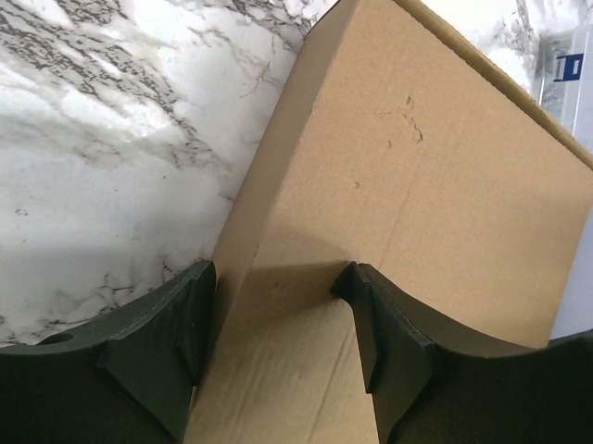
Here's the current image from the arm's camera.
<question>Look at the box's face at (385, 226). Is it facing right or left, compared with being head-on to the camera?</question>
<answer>Right</answer>
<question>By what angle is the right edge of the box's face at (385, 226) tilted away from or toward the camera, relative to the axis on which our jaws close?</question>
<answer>24° away from the camera</answer>
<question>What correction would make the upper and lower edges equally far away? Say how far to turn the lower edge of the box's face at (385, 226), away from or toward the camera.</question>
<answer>Turn it 7° toward the camera</answer>
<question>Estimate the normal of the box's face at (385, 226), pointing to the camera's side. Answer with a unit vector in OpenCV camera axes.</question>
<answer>(0.40, 0.09, -0.91)</answer>
